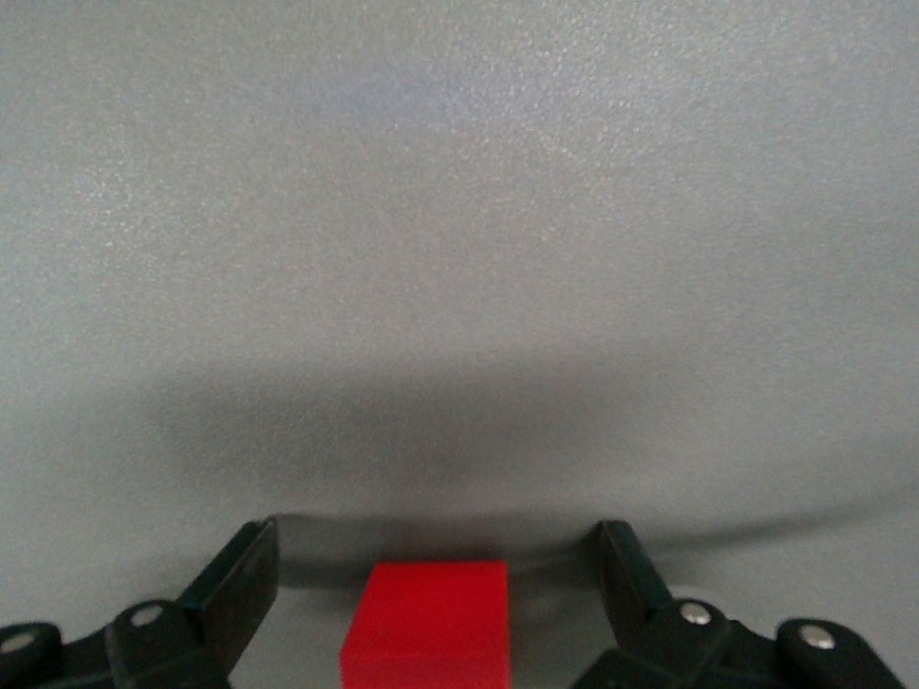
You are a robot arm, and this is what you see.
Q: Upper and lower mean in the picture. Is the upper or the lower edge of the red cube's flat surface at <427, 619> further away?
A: upper
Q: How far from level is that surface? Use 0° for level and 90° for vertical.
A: 86 deg
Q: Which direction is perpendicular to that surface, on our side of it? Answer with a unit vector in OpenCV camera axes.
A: (-0.04, -0.98, -0.22)
